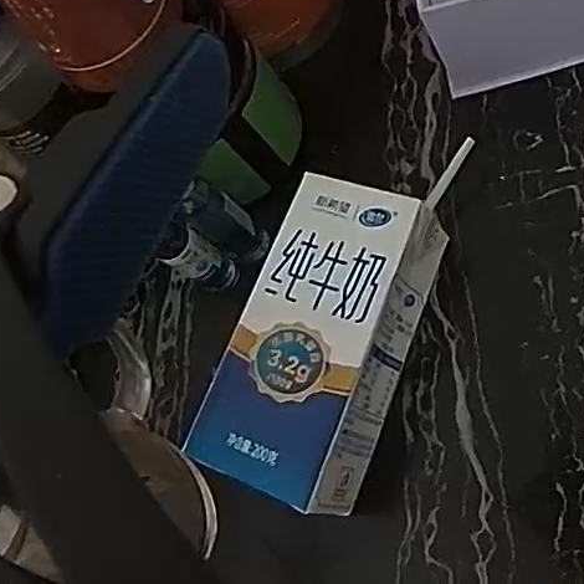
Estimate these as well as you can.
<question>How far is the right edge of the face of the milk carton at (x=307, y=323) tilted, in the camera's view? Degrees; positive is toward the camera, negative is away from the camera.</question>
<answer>22</answer>
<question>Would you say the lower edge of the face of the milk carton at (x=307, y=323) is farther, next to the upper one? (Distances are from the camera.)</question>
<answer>No</answer>
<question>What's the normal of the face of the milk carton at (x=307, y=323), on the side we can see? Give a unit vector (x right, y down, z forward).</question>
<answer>[-0.38, -0.33, -0.87]</answer>
